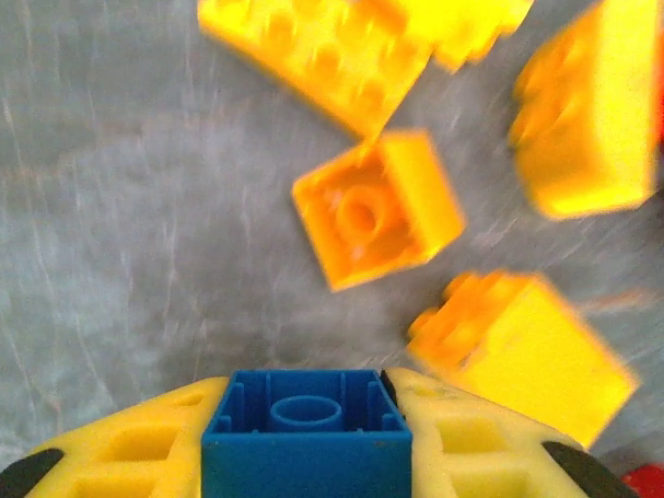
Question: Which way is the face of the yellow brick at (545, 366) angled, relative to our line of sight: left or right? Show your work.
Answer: Normal (right, down, forward): x=0.20, y=-0.07, z=-0.98
Result: Right.

